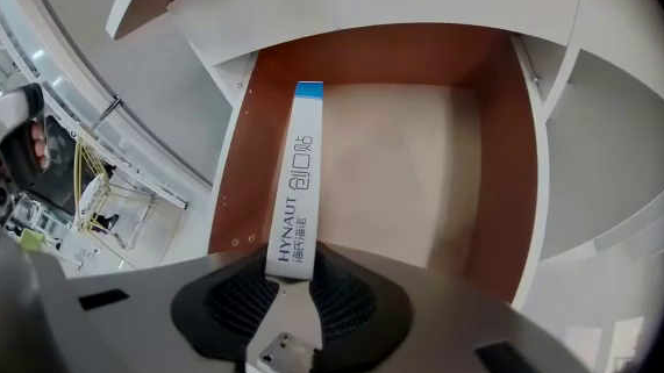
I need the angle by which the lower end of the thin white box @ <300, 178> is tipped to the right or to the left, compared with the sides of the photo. 6 degrees left
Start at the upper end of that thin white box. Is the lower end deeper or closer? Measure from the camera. Closer
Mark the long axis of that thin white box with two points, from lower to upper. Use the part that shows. <290, 278> and <310, 80>
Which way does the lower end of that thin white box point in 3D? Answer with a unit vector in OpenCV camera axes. [0.00, 0.91, -0.42]
